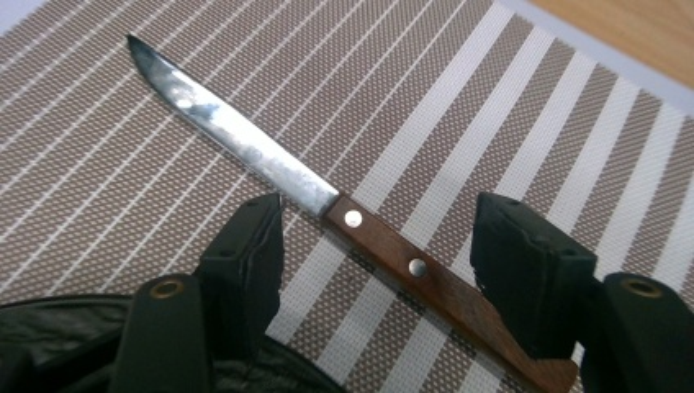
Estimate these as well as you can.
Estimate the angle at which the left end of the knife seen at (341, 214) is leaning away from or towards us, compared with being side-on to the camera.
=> 12° away from us
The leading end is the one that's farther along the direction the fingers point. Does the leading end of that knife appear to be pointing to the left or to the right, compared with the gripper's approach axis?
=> to the left
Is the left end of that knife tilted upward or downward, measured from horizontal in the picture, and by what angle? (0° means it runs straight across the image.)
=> 38° upward
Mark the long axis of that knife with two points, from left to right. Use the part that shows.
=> (123, 43) and (567, 391)
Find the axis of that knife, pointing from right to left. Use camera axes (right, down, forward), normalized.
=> x=-0.78, y=-0.60, z=0.15
